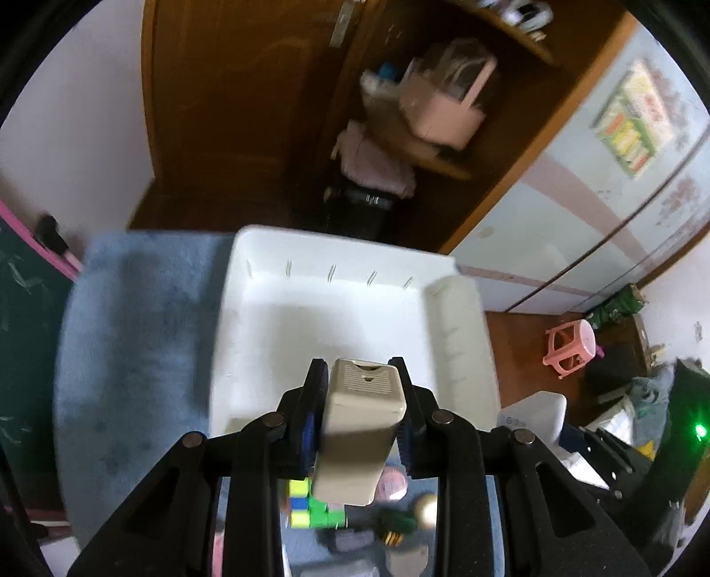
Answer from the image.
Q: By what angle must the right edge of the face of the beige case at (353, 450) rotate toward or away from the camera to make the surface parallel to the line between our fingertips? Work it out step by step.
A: Normal (right, down, forward): (-0.01, 0.20, -0.98)
Line between the fingertips: (1.00, 0.01, 0.01)
Result: Turn it 1° away from the camera
